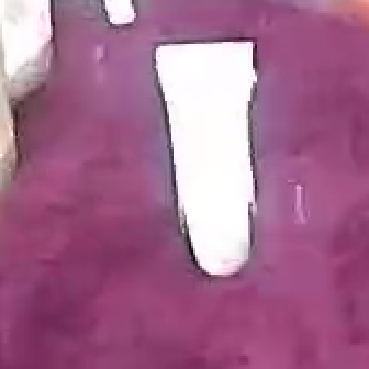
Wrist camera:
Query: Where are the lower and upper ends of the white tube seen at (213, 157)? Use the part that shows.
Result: (219, 279) and (210, 36)
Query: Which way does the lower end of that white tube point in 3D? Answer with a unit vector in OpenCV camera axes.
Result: (0.04, 0.50, -0.86)
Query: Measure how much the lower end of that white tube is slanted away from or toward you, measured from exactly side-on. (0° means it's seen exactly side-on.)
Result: Toward by 62 deg
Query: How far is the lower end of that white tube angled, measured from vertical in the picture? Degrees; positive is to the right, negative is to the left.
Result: 2
